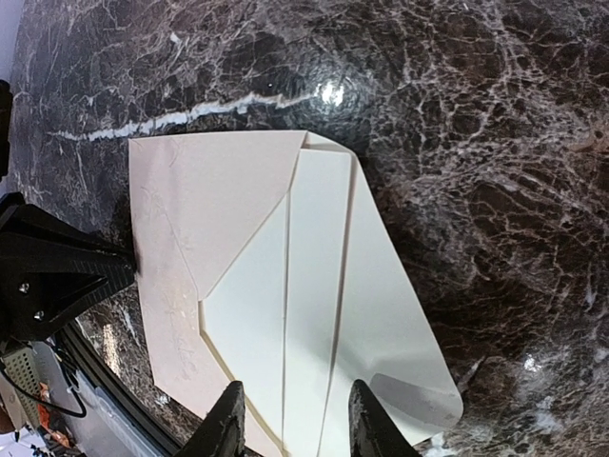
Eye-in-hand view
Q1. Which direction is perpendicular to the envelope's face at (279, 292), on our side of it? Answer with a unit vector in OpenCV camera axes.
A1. [-0.49, 0.17, -0.85]

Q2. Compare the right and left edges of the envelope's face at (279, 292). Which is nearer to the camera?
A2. right

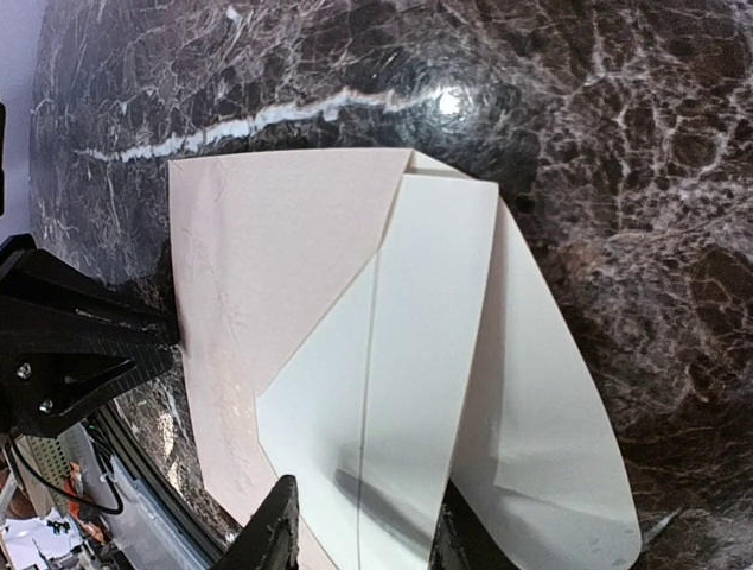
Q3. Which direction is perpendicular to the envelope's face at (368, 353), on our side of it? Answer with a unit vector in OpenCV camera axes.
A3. [-0.59, 0.16, -0.79]

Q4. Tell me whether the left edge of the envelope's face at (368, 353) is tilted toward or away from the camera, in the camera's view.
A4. away

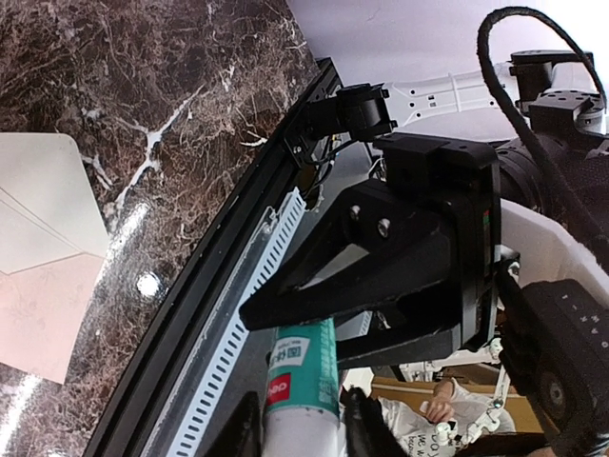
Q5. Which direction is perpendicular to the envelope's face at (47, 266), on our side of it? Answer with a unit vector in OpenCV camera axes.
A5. [0.86, -0.04, -0.52]

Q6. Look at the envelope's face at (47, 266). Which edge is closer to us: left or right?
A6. left

